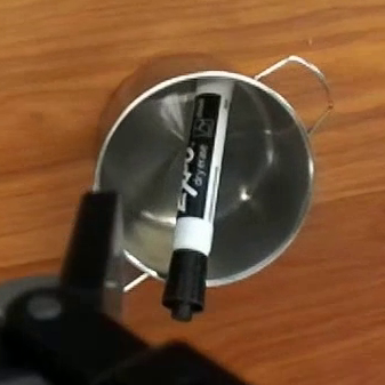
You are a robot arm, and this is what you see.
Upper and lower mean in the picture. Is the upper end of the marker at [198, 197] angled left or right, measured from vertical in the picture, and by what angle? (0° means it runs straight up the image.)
8° right
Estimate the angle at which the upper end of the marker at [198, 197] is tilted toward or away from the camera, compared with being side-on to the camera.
18° away from the camera
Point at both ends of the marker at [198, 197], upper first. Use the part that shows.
[214, 77] and [181, 321]
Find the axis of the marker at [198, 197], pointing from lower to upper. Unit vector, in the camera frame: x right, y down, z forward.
[0.13, -0.94, 0.31]
